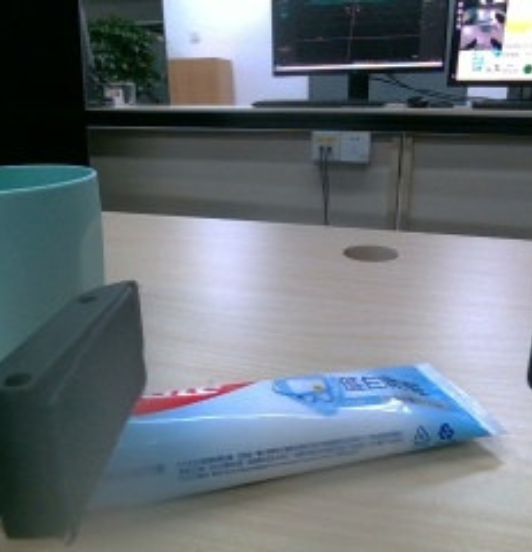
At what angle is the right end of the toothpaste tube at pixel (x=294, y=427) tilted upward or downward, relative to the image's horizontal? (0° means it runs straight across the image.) upward by 11 deg
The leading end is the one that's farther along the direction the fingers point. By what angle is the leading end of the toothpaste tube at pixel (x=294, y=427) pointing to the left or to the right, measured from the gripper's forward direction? to the right by 68 deg
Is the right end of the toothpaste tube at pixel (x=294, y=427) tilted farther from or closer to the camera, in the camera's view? farther from the camera
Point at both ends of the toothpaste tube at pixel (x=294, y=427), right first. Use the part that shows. (x=491, y=389) and (x=88, y=465)
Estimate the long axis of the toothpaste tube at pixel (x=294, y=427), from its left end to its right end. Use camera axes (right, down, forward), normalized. (0.95, -0.06, 0.32)
